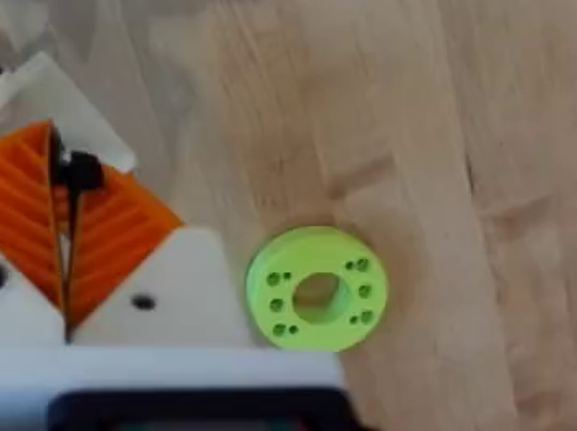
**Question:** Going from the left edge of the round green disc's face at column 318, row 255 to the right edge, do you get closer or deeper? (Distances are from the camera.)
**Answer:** deeper

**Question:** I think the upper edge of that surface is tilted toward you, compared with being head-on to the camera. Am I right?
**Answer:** yes

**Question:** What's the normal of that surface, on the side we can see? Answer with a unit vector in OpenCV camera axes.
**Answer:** x=0.31, y=0.36, z=-0.88

